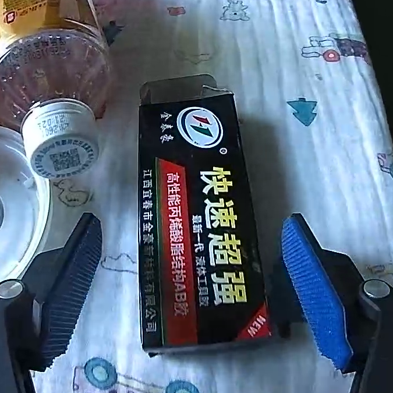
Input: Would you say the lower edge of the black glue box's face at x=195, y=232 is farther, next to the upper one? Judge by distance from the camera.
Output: No
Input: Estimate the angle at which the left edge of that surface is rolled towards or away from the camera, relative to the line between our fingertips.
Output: 3 degrees away
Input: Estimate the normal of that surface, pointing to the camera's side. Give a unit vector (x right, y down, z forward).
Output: (-0.02, -0.45, -0.89)
